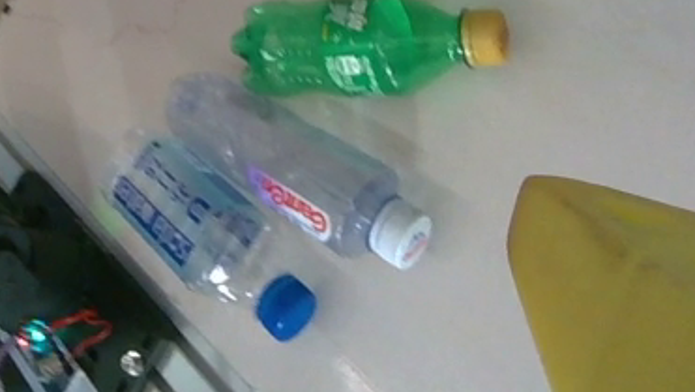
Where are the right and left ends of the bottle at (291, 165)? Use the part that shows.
(425, 247) and (170, 90)

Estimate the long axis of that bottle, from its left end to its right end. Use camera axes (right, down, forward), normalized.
[0.78, 0.45, -0.43]

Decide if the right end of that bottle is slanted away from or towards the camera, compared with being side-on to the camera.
towards

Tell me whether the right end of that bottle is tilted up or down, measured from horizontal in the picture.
down

